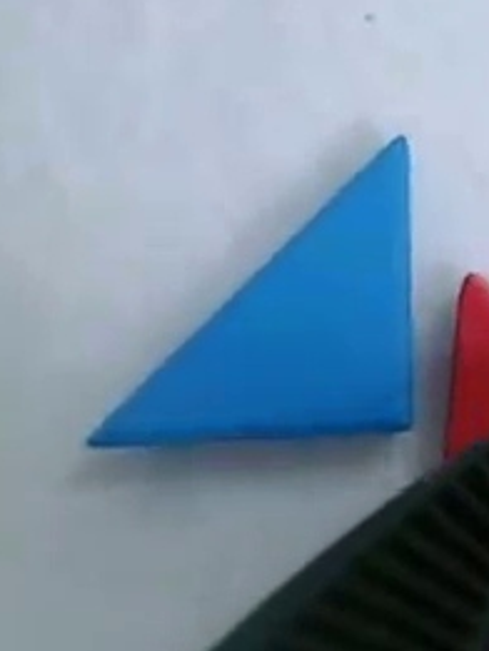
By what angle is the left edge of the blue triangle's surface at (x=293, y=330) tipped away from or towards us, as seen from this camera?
away by 8°

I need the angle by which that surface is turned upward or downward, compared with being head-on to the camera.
up by 2°

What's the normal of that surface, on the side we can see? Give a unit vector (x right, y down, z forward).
[-0.18, -0.04, -0.98]

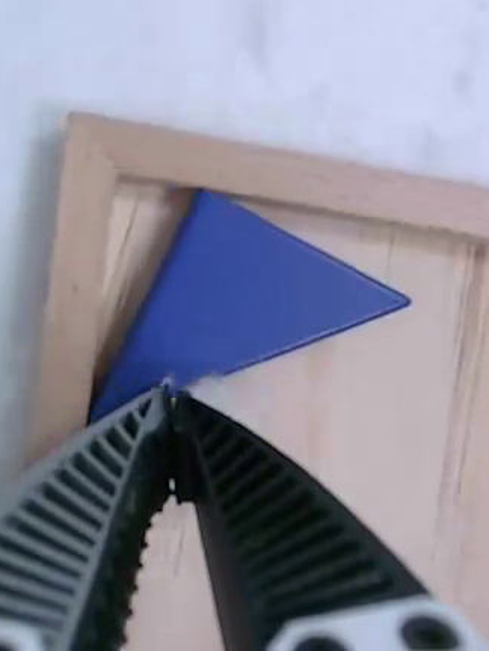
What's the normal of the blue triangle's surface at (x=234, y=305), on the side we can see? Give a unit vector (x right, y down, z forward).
[0.24, 0.11, -0.96]

